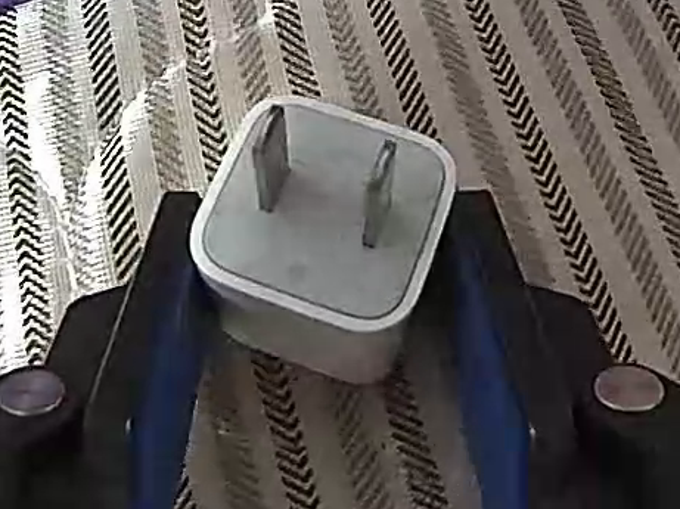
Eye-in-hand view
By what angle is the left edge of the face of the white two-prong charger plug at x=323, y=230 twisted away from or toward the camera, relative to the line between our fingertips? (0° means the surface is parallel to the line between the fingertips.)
toward the camera by 1°
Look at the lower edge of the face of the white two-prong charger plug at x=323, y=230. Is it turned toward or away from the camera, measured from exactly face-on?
toward the camera
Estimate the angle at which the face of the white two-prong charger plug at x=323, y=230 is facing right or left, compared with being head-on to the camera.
right by 2°
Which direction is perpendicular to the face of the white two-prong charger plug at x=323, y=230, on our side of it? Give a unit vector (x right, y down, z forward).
[0.04, -0.25, -0.97]
